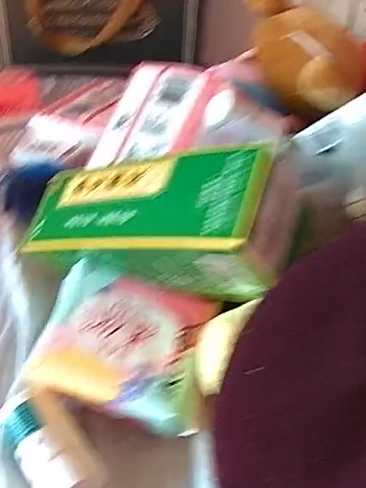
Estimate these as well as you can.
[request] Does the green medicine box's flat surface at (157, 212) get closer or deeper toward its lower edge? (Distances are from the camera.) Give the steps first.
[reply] Normal (right, down, forward): x=-0.55, y=-0.45, z=-0.70
Result: closer
